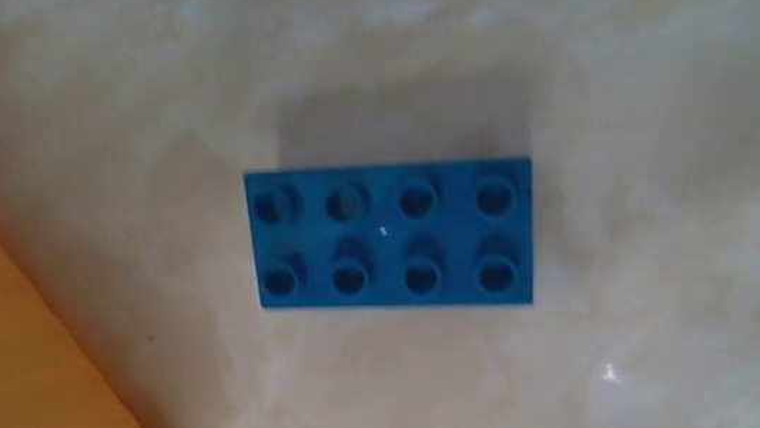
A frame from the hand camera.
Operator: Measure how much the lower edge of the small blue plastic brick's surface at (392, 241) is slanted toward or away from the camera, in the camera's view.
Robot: 6 degrees away.
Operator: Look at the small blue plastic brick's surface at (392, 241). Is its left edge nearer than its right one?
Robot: Nope.
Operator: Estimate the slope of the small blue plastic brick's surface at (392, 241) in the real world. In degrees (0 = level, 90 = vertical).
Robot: 2 degrees.
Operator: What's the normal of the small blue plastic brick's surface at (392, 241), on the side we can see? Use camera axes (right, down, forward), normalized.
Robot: [-0.24, 0.06, -0.97]
